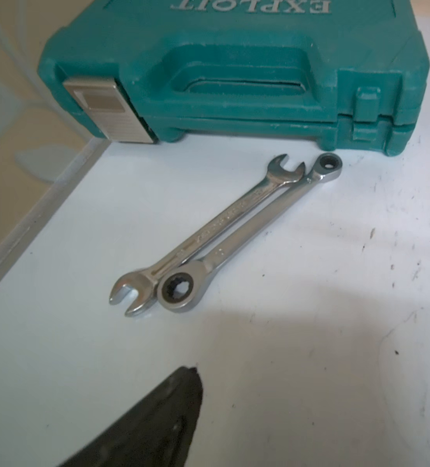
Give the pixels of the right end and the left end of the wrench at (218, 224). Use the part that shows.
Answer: (301, 159) and (114, 307)
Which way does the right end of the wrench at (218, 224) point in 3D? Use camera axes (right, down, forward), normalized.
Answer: [0.77, -0.63, 0.06]
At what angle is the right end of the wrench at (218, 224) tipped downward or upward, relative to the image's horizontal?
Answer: up by 39 degrees
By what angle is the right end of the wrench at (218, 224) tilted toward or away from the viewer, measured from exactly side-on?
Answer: away by 6 degrees
